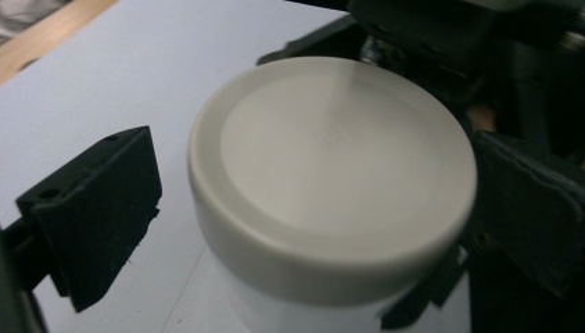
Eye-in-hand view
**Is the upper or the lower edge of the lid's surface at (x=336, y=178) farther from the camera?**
The upper edge

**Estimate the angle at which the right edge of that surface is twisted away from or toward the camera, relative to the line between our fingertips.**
Away from the camera by 2 degrees

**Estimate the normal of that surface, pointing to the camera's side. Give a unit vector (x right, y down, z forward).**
[0.03, -0.57, -0.82]

